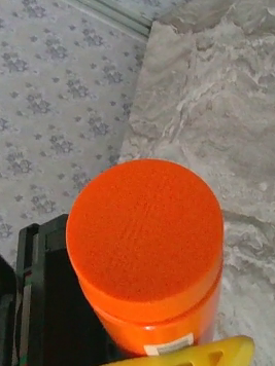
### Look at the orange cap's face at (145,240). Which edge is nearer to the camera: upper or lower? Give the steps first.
Normal (right, down, forward): [-0.11, -0.47, -0.88]
Result: lower

